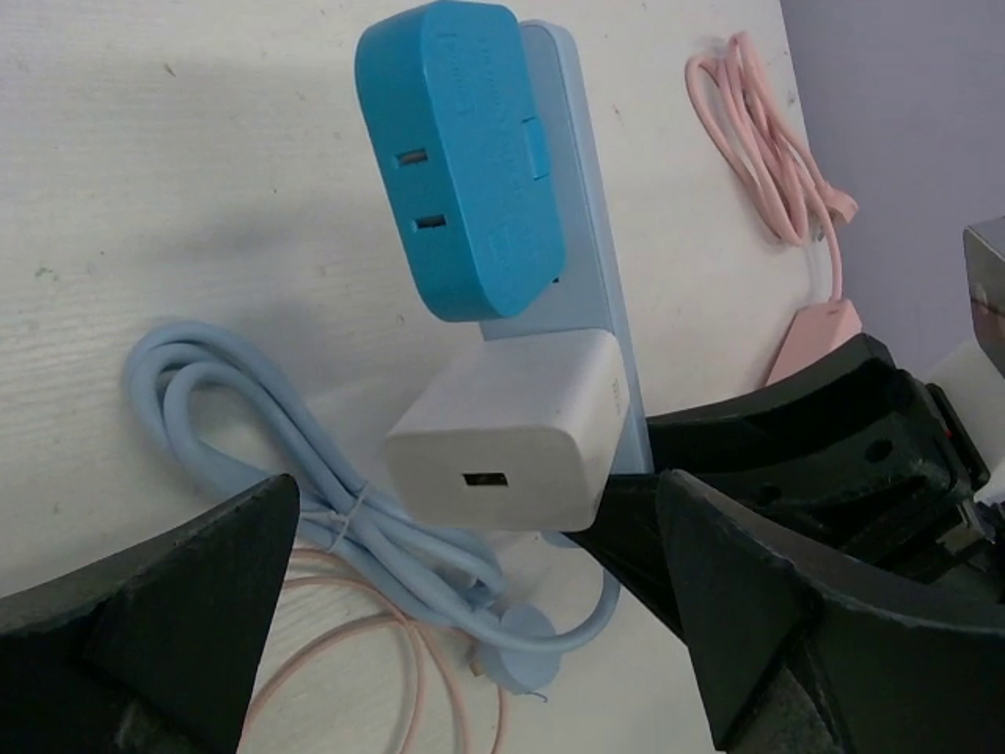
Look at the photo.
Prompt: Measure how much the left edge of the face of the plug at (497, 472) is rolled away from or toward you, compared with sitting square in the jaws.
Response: 17° away

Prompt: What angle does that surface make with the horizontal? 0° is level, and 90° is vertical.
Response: 64°

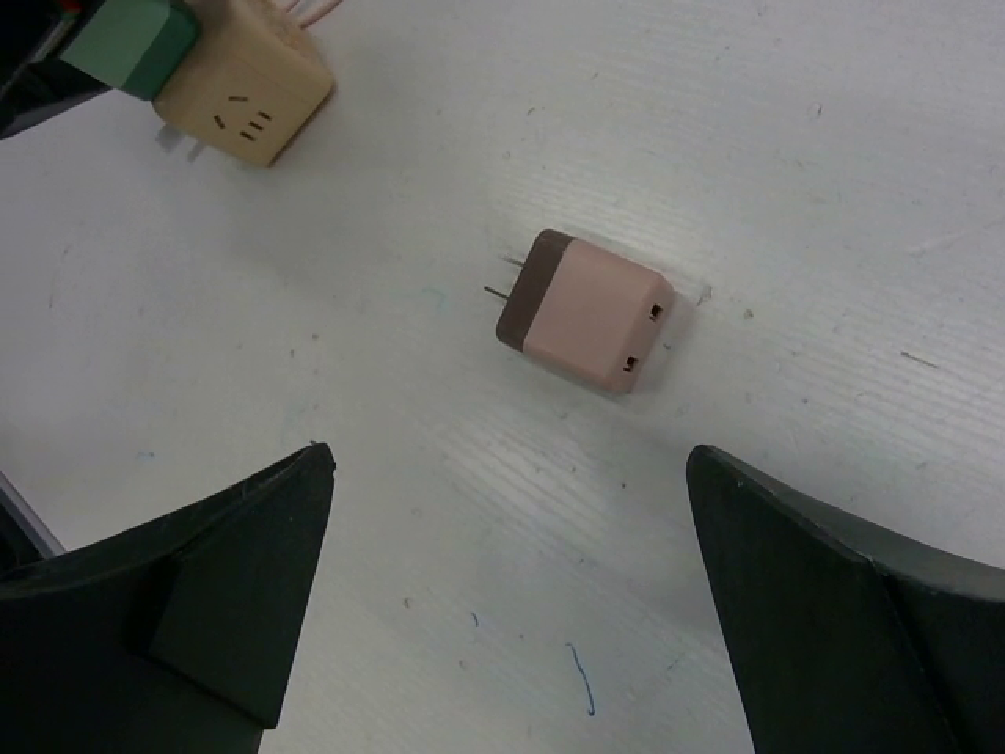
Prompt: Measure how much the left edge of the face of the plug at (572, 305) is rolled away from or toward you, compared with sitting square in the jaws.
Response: 24° away

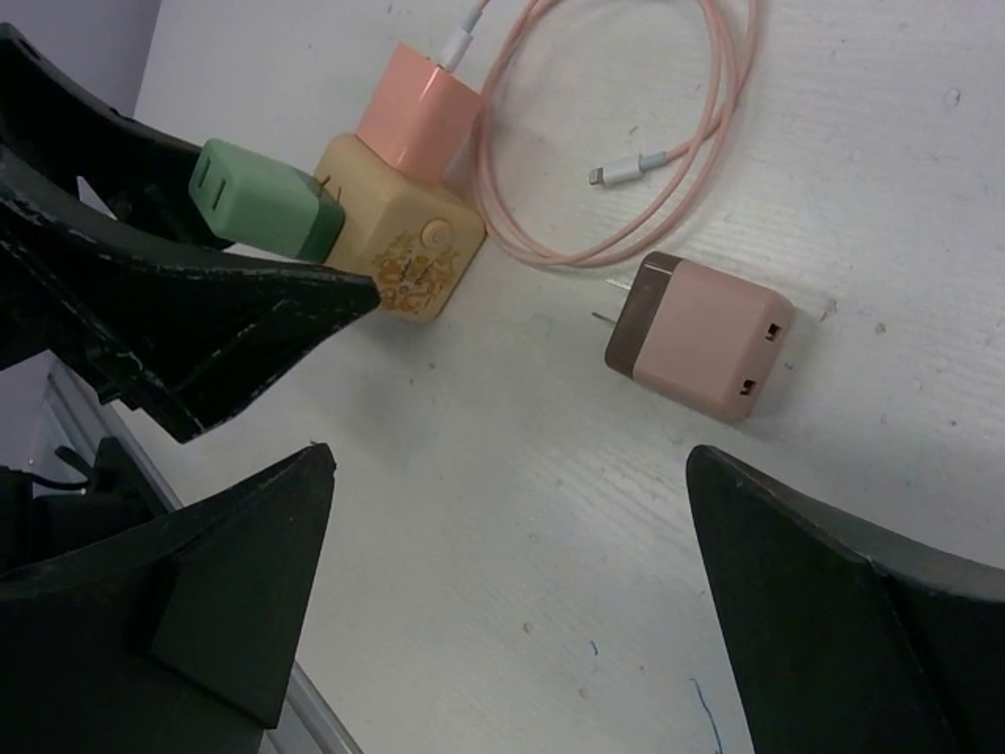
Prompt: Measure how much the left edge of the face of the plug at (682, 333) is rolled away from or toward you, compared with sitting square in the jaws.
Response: 35° away

